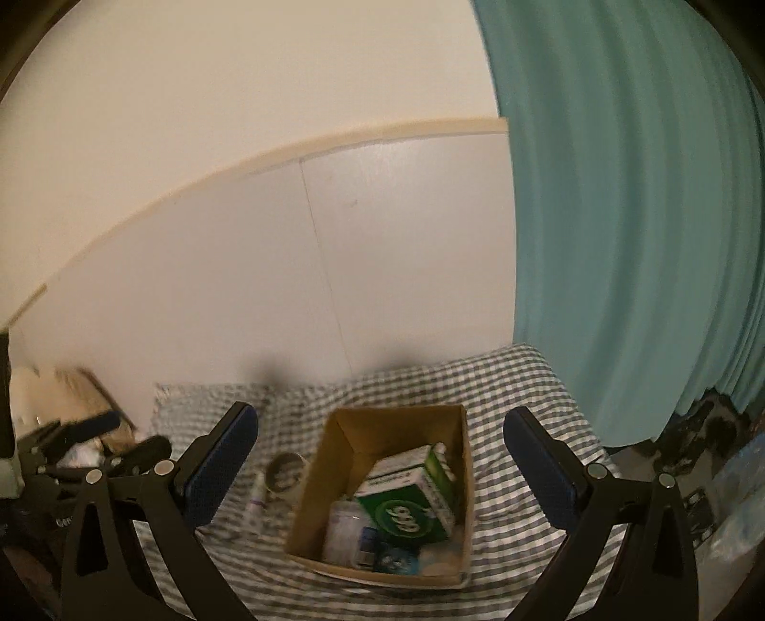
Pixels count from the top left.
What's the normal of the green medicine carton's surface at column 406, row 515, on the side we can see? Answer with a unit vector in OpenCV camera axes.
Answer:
[-0.23, 0.08, -0.97]
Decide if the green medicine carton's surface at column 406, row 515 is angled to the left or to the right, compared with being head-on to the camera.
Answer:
left
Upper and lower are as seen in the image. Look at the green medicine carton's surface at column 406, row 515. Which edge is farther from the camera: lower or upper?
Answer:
lower
